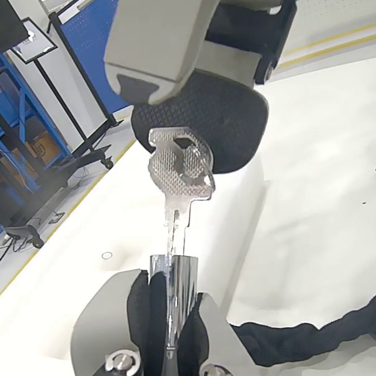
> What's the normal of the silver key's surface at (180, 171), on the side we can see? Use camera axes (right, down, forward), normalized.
[-0.01, -0.32, -0.95]
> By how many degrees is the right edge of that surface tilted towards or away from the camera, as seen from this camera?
2 degrees towards the camera.
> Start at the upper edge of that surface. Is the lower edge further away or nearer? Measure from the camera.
Nearer.
